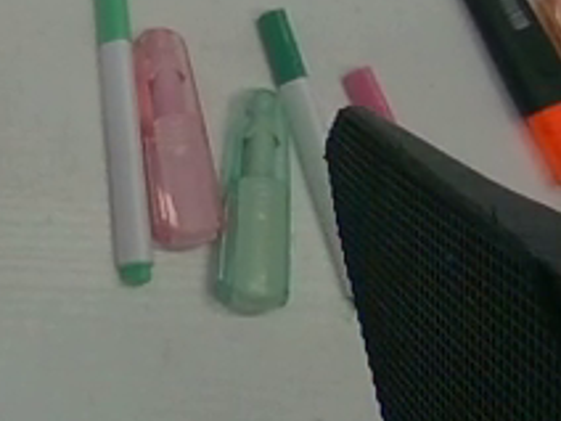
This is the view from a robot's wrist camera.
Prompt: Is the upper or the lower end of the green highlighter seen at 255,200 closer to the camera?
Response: Lower

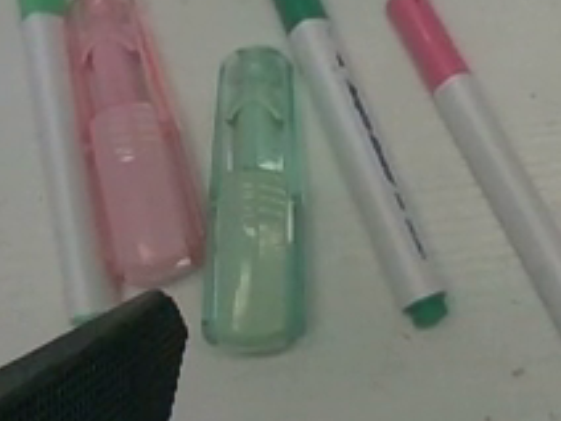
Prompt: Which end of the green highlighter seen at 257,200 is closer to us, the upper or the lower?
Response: Lower

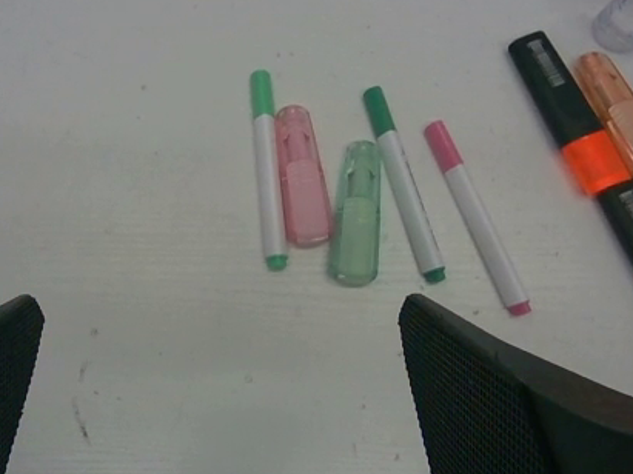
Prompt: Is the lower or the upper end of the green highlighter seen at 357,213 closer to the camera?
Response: Lower

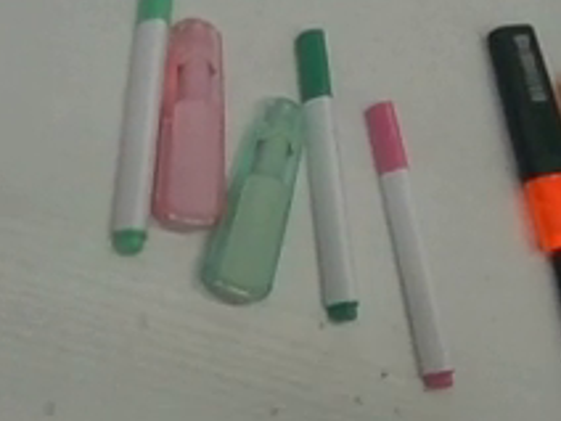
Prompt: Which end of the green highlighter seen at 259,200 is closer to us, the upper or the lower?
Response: Lower

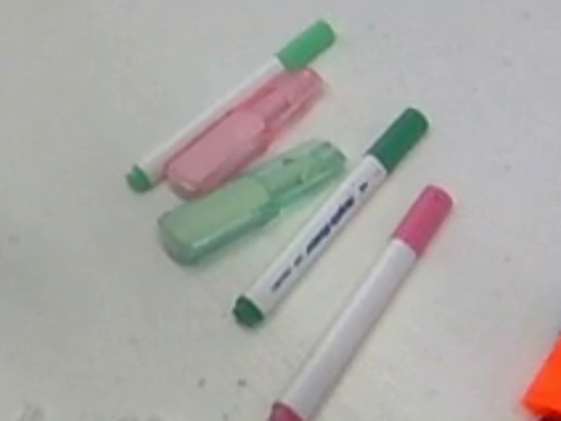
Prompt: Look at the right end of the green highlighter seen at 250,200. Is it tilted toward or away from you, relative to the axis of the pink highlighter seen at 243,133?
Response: Toward

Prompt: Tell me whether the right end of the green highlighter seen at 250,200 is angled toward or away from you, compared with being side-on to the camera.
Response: Away

